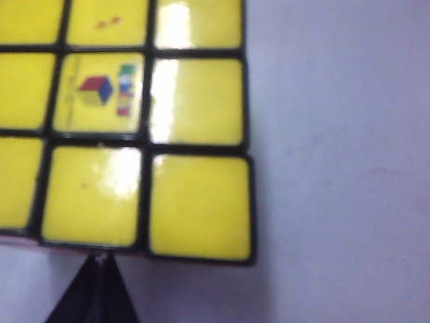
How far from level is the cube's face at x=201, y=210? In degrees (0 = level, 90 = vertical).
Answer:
2°
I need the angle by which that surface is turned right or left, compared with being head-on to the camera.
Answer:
0°
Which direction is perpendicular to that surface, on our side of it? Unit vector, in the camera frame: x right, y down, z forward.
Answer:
(0.03, -0.18, -0.98)
